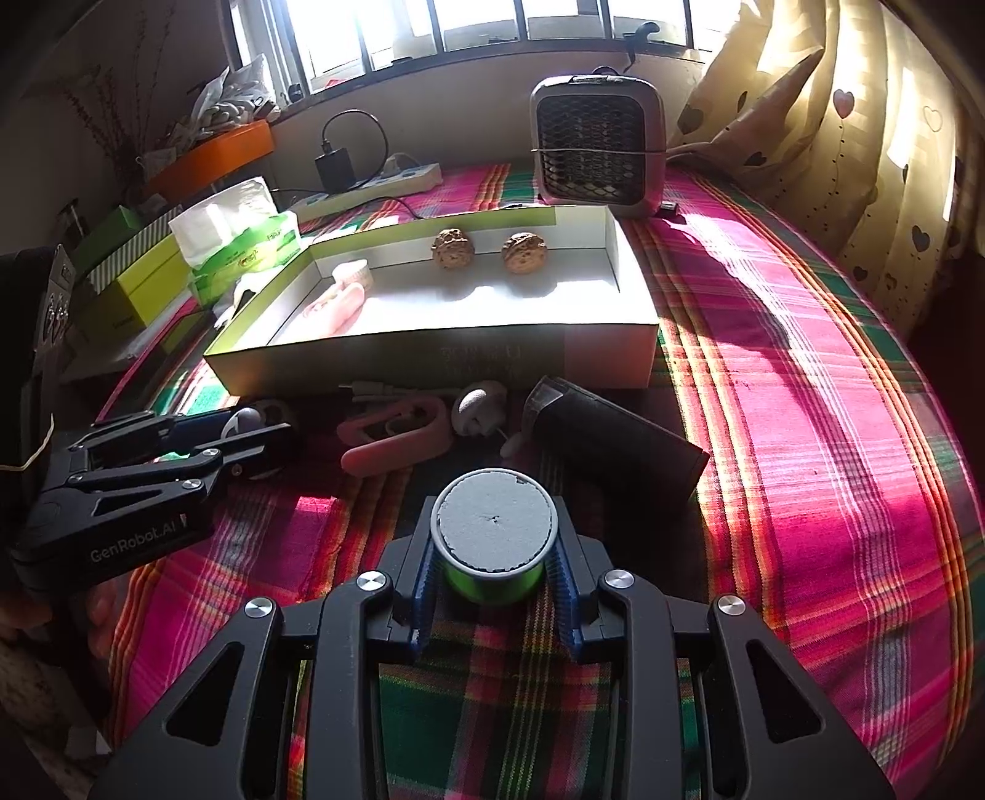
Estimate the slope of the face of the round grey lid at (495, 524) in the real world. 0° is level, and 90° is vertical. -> 7 degrees
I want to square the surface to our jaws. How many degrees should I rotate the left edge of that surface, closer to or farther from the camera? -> Turn it closer to the camera by 2 degrees
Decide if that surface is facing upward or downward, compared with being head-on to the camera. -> Up
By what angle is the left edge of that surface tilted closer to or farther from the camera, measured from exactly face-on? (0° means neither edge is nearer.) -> Farther by 1 degree
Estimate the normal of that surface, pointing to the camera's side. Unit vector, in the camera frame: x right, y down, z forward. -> x=-0.02, y=-0.68, z=-0.73
